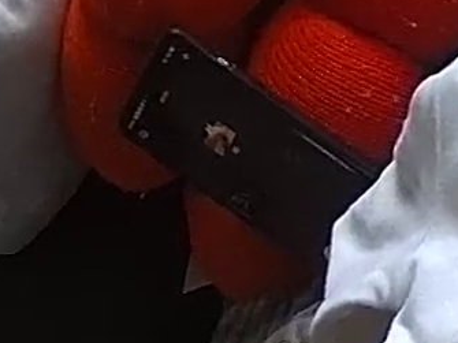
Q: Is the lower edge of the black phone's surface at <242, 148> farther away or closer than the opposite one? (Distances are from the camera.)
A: farther away
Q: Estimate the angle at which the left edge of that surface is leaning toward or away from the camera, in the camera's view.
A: 24 degrees away
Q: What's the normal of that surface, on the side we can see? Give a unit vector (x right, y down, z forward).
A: [-0.37, 0.48, -0.79]
